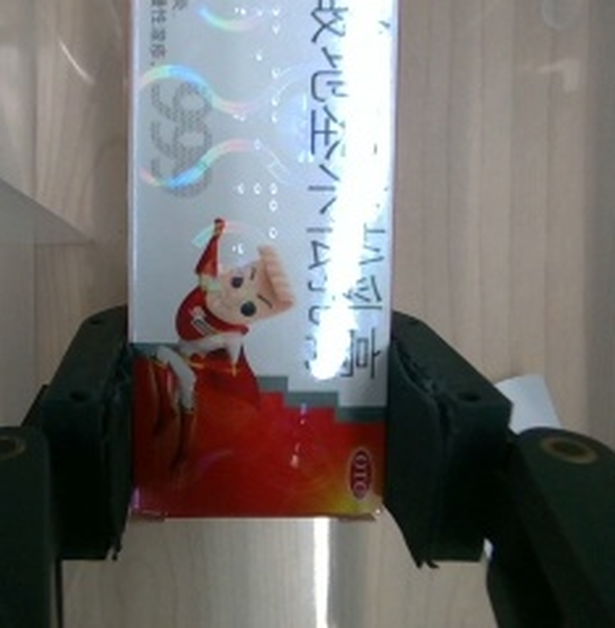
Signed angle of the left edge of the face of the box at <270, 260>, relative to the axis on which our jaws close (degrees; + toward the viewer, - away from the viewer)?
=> -1
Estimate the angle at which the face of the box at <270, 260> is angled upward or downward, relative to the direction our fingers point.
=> upward by 14°
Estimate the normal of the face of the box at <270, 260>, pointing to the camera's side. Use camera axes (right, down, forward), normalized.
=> (0.18, 0.06, -0.98)
